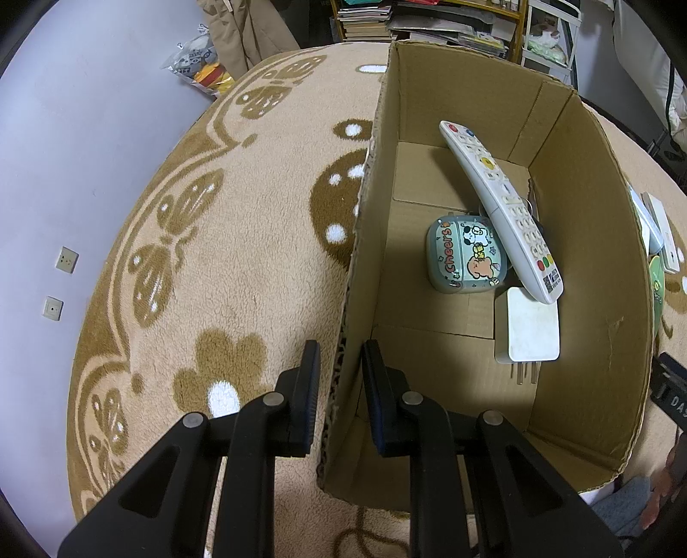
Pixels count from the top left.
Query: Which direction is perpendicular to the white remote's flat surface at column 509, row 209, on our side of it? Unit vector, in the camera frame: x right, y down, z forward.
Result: (0.28, -0.35, -0.89)
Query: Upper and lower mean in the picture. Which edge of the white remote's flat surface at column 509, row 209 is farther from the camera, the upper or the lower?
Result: The upper edge
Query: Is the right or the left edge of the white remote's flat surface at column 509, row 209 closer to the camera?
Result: The left edge
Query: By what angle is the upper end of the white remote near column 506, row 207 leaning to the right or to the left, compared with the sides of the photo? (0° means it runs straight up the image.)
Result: To the left by 29°
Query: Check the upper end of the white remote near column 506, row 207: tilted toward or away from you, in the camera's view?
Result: Away from me
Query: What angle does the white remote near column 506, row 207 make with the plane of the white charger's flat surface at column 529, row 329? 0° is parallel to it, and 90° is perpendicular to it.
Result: 8°
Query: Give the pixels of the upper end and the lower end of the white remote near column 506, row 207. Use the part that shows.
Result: column 446, row 118 and column 549, row 305
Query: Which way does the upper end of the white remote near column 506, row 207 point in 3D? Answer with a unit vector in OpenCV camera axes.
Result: (-0.33, -0.91, 0.23)
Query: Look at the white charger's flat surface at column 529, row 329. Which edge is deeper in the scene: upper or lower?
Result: The upper edge
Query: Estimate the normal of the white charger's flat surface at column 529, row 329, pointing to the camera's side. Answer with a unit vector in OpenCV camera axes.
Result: (-0.15, -0.33, -0.93)
